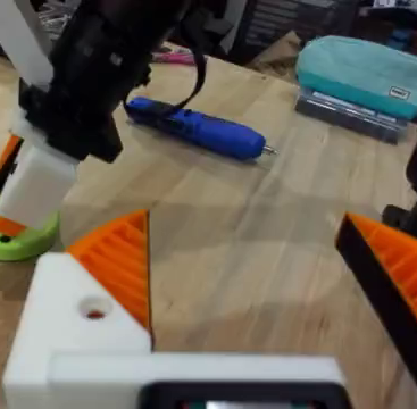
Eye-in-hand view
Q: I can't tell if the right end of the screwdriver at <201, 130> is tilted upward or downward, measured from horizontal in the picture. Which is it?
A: downward
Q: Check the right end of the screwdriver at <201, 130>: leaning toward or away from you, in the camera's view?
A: toward me
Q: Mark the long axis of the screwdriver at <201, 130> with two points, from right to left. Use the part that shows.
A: <277, 154> and <127, 106>
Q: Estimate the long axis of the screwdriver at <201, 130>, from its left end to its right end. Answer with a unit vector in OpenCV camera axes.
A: (0.93, 0.34, -0.11)
